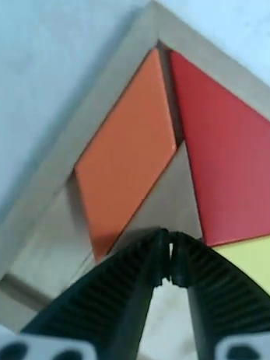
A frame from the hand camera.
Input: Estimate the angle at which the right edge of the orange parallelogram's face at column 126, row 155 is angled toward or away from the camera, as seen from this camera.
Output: toward by 3°
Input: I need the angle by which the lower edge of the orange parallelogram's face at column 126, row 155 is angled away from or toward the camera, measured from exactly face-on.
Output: away by 4°
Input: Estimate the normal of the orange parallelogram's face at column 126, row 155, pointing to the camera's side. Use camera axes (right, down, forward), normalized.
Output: (-0.03, 0.14, -0.99)
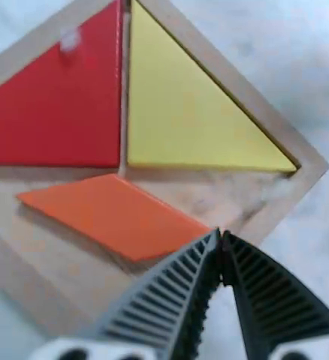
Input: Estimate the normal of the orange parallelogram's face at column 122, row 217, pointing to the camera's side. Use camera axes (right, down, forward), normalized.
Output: (-0.03, -0.09, -1.00)
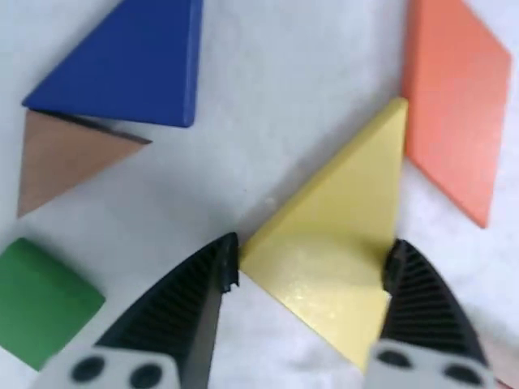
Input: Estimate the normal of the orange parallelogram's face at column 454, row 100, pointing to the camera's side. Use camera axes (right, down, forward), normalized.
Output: (0.03, 0.34, -0.94)
